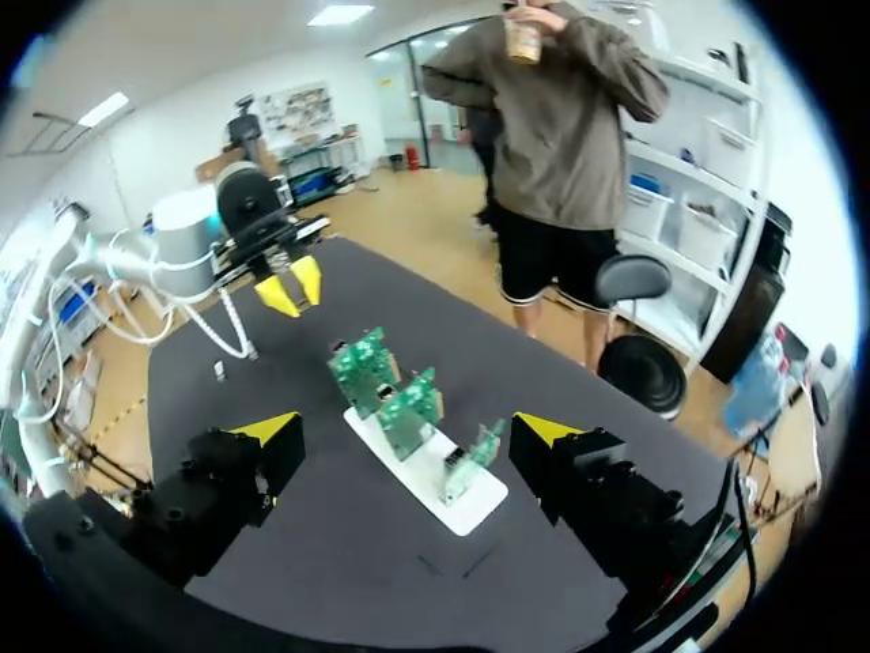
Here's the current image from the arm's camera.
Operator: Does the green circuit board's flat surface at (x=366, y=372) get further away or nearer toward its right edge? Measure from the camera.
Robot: Further away
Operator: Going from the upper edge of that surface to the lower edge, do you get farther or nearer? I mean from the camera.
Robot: Farther
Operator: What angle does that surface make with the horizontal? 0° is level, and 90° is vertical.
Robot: 89°
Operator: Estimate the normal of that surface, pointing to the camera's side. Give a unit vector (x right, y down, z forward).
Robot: x=0.71, y=0.44, z=-0.55
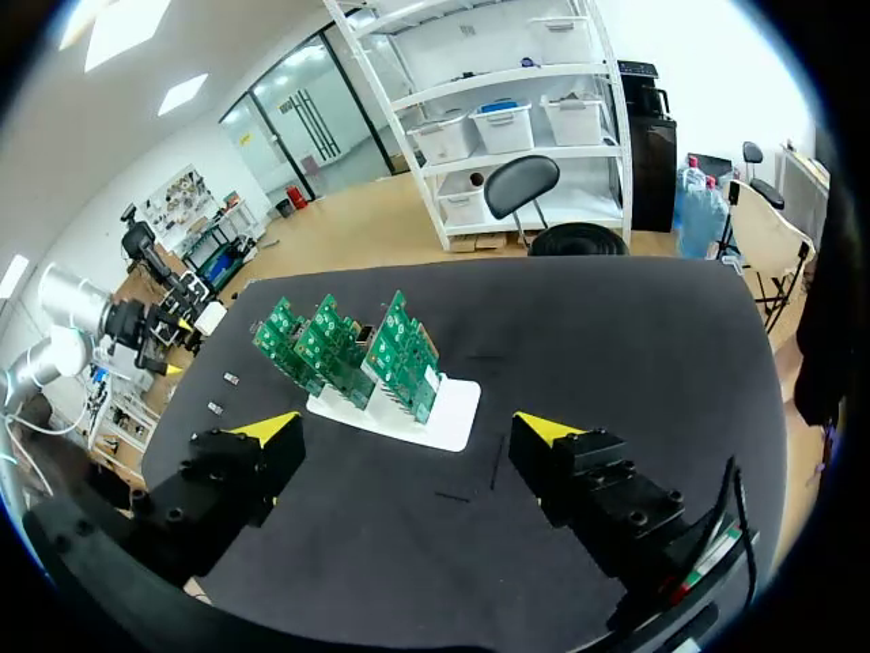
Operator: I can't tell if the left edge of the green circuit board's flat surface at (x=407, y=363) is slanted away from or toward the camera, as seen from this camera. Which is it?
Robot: Toward
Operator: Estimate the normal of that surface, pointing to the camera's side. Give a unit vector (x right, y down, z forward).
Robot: x=0.90, y=0.03, z=-0.43
